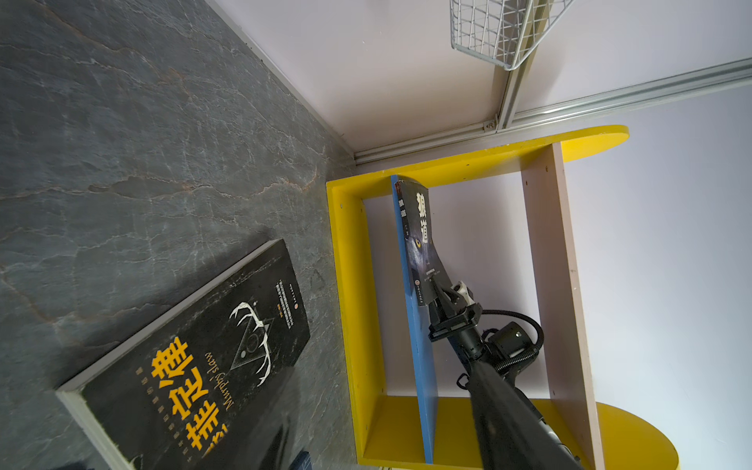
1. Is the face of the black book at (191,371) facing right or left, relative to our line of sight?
right
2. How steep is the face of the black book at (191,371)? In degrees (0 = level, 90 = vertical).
4°
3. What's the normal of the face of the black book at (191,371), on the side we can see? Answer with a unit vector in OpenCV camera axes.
(0.96, -0.06, -0.27)
